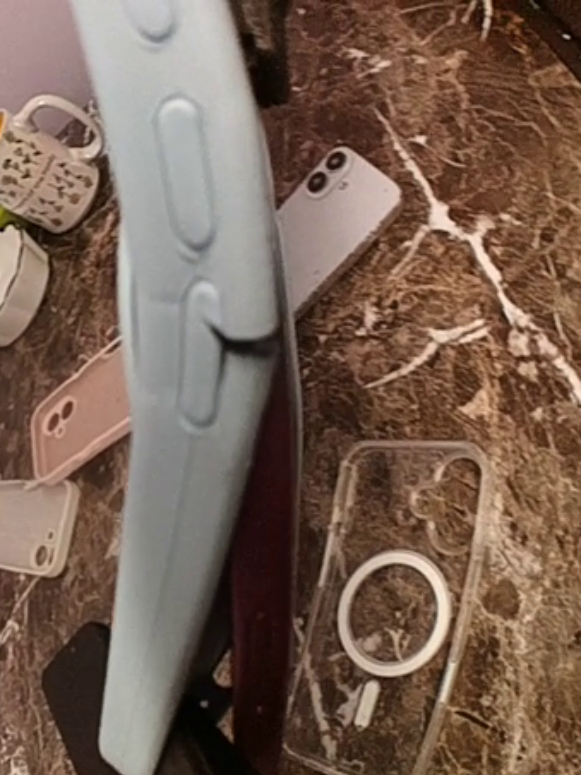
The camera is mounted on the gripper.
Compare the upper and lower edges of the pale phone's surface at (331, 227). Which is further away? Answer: Upper
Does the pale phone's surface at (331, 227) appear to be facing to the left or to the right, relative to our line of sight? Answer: Left
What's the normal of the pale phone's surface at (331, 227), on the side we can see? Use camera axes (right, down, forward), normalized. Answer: [-0.53, -0.31, -0.79]
